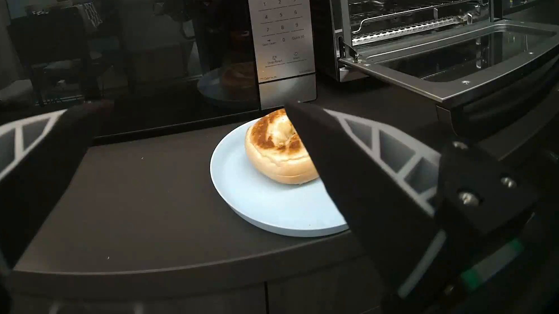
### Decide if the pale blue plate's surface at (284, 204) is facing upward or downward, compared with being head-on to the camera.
up

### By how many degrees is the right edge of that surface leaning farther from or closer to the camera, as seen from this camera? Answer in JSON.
{"direction": "closer", "degrees": 1}

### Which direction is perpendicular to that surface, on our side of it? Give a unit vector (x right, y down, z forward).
(-0.04, -0.79, -0.61)

